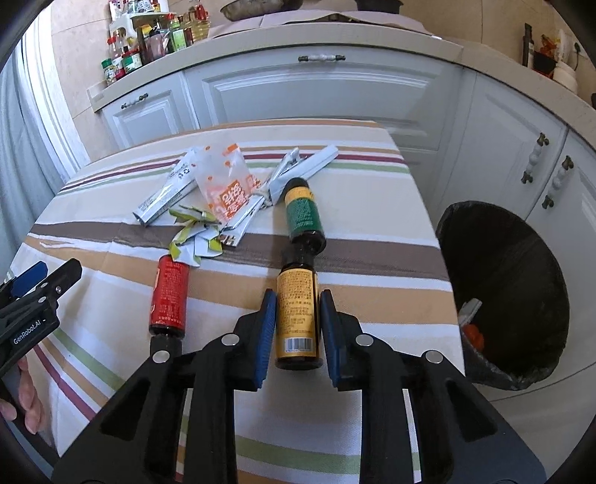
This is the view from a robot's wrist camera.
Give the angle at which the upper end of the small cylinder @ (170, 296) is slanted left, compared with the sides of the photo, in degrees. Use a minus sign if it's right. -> -6
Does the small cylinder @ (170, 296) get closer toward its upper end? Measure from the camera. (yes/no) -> no
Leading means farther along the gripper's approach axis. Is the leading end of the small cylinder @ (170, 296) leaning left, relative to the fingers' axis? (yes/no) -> yes
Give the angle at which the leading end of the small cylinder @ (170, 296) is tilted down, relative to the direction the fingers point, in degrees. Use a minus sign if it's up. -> -35
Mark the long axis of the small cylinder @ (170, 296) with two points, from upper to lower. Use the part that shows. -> (175, 256) and (167, 337)
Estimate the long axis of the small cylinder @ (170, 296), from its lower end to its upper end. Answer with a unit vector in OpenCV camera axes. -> [-0.19, -0.76, 0.62]
